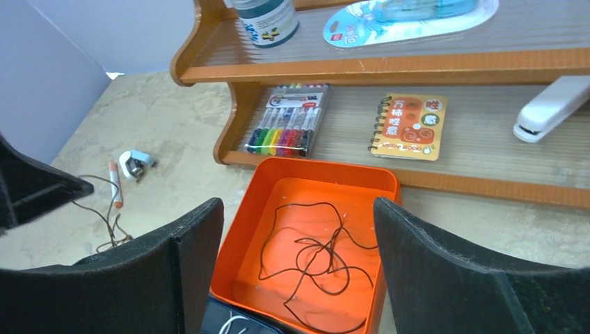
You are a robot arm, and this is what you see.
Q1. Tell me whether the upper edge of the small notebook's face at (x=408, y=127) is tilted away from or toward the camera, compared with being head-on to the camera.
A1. Away.

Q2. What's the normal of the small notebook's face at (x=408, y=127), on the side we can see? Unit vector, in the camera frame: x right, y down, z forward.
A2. (-0.30, -0.54, -0.78)

